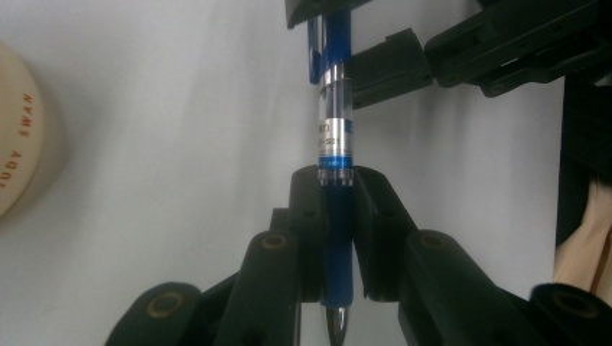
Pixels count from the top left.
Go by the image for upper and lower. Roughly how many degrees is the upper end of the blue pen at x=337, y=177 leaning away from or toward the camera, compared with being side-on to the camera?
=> 3 degrees away
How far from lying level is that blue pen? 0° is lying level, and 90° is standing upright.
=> 7 degrees
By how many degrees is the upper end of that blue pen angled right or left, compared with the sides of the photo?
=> 1 degree left
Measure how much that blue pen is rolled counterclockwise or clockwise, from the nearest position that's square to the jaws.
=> 1 degree counterclockwise
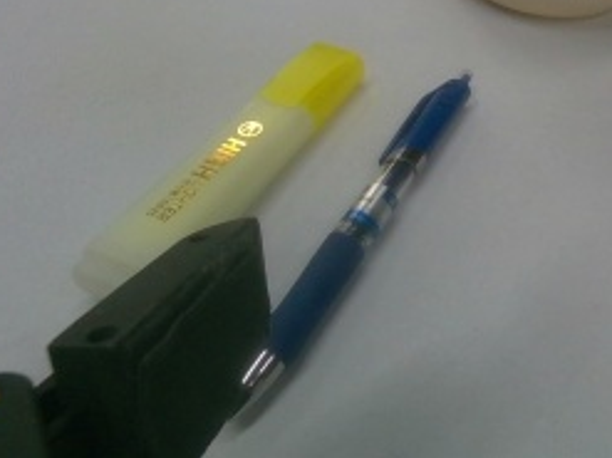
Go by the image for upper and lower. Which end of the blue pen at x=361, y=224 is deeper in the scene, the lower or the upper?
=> Upper
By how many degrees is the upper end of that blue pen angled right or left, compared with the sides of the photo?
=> 33 degrees right
